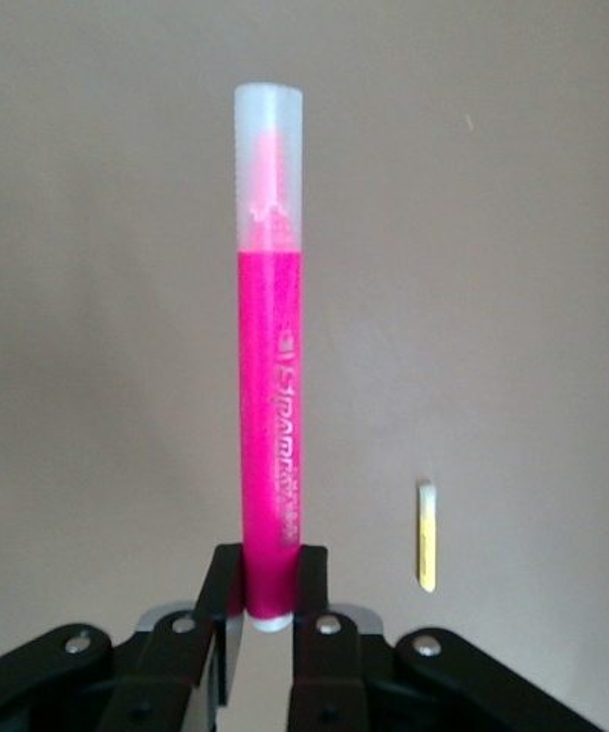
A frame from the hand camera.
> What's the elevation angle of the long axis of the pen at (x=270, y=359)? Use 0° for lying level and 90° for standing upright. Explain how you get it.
Ends: upper (x=269, y=85); lower (x=271, y=630)
Axis, lower to upper (right, down, forward): (0.01, -0.98, -0.19)
Up: (0.28, 0.42, -0.86)
Result: 14 deg
